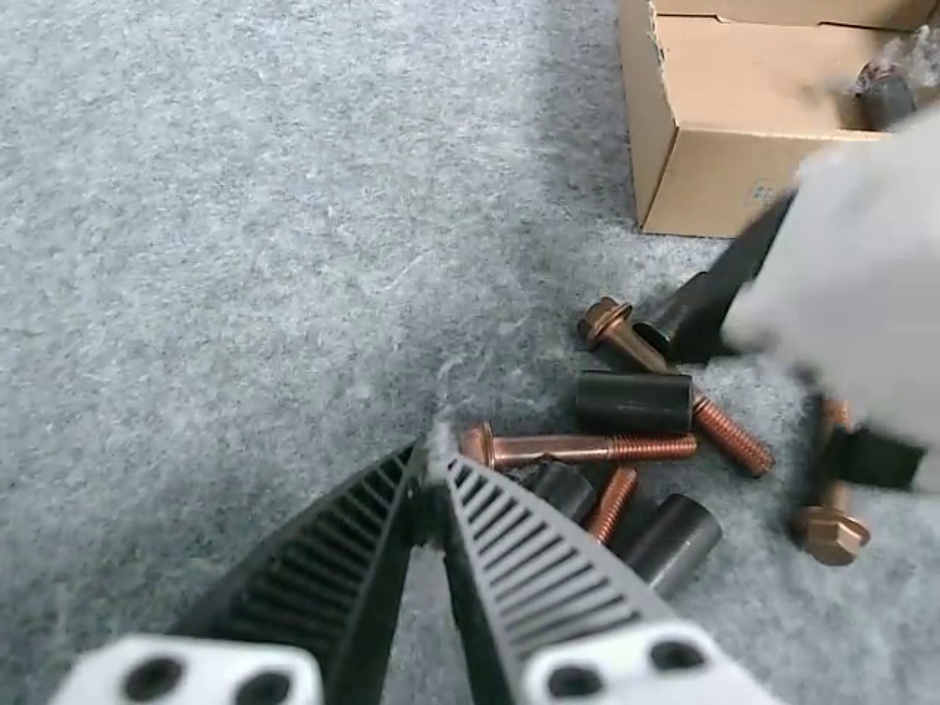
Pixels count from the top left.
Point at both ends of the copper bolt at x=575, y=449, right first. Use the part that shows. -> x=696, y=446 and x=460, y=453
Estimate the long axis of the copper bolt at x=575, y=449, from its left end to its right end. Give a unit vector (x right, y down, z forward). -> [1.00, -0.02, 0.10]
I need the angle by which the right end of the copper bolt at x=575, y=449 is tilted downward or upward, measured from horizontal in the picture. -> up by 2°
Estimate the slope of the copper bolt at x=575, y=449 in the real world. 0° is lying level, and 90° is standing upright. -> 3°
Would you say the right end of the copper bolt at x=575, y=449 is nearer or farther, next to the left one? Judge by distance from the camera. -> farther
